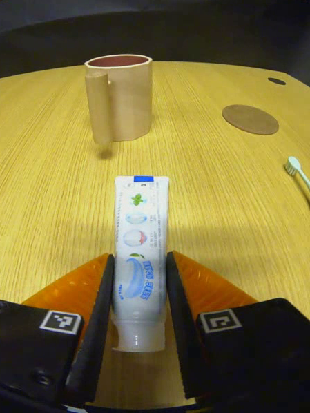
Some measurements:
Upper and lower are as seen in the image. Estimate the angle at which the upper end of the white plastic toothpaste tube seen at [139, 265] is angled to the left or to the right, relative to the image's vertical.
2 degrees to the right.
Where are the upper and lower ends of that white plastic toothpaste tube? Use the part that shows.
[143, 176] and [136, 351]
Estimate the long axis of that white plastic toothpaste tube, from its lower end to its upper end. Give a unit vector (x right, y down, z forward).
(0.01, -0.94, 0.34)
